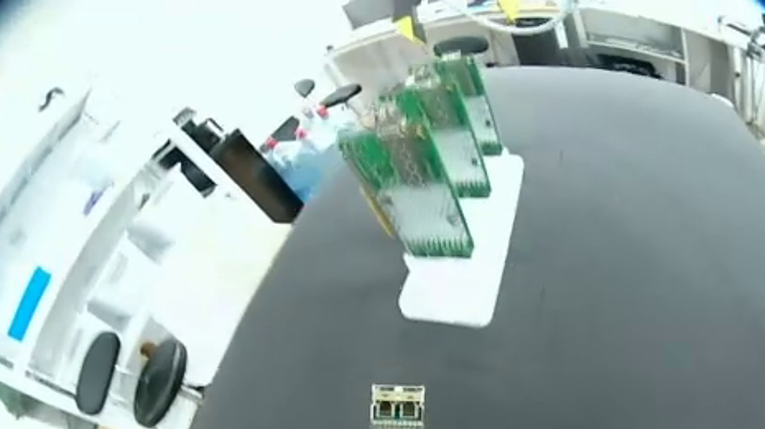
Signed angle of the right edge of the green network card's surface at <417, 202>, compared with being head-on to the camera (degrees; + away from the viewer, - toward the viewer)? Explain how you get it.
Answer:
Normal (right, down, forward): [-0.29, 0.65, -0.70]
Result: -17
